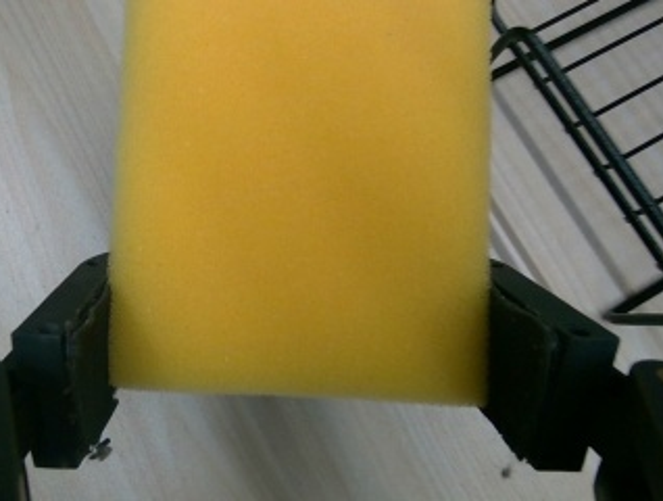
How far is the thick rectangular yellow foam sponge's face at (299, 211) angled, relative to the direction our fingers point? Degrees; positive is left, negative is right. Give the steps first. Normal (right, down, forward): x=0.14, y=-0.02, z=-0.99
Fingers: x=-0.17, y=-0.31, z=0.94
Result: 3
